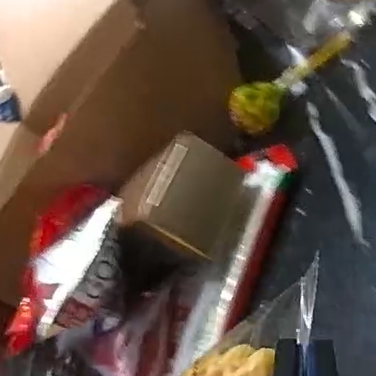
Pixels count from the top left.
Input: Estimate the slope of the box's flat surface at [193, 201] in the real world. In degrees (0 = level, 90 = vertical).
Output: 84°
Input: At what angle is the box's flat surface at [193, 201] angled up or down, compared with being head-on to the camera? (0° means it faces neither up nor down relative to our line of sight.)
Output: 7° up
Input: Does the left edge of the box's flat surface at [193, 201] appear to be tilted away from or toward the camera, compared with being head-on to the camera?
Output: toward
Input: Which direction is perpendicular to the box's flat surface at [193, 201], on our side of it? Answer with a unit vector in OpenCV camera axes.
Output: x=0.43, y=-0.12, z=-0.89
